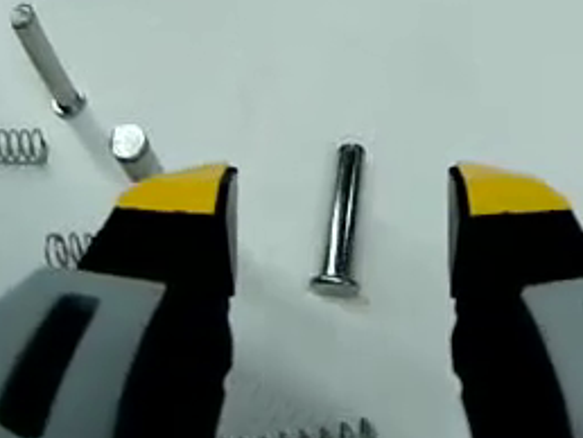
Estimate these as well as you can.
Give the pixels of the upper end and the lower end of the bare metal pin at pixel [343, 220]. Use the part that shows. [351, 142] and [334, 296]
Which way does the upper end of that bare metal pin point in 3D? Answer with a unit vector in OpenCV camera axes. [0.17, -0.87, 0.46]
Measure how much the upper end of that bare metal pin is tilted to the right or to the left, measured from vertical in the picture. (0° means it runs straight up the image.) 7 deg right.
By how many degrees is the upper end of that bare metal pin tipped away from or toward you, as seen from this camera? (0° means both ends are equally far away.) 29 deg away.
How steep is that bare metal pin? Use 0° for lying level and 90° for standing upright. 7 deg.
